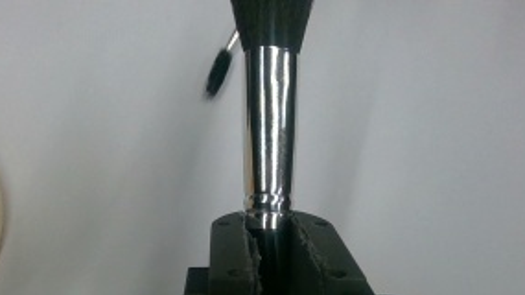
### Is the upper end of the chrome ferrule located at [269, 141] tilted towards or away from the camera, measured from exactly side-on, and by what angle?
away by 10°

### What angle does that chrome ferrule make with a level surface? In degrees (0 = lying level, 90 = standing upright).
19°

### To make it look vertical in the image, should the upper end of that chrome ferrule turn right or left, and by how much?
turn it left by 3°

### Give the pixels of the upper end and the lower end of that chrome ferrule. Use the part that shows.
[273, 47] and [265, 229]

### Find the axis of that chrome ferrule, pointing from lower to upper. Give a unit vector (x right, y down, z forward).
(0.04, -0.99, 0.15)

